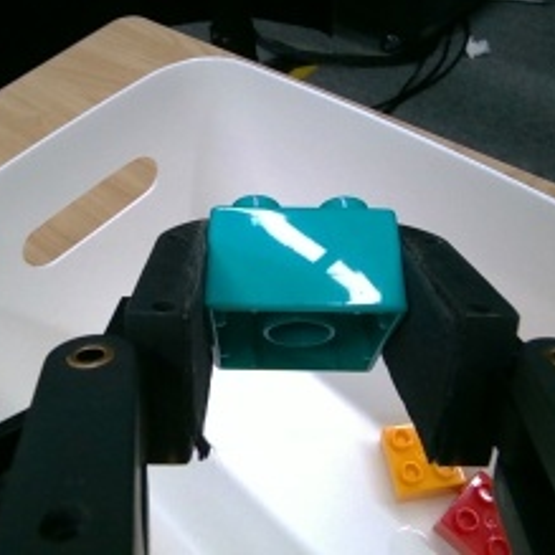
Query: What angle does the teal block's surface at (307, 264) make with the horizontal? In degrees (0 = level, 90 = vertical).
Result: 14 deg.
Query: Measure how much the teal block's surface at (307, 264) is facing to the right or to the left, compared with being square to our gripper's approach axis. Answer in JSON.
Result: {"direction": "left", "degrees": 6}
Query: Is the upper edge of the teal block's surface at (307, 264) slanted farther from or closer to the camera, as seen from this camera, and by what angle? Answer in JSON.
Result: {"direction": "farther", "degrees": 24}
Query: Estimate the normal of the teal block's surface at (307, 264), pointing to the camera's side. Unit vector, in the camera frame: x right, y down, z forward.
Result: (-0.03, -0.39, -0.92)
